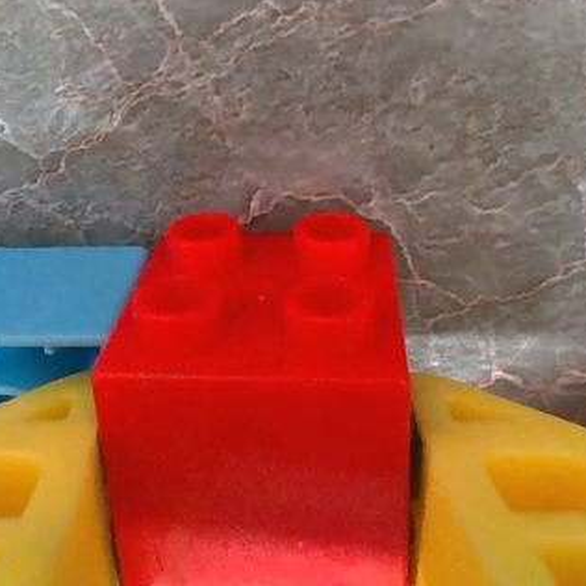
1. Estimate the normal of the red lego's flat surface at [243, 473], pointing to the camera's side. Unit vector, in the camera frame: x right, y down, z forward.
[-0.03, 0.51, -0.86]
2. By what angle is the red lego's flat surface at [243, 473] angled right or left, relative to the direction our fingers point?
Left by 4°
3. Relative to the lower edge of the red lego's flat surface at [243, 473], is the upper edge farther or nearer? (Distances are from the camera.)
Nearer
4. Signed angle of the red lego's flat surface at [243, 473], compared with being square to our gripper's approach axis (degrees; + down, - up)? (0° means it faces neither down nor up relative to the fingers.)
-8
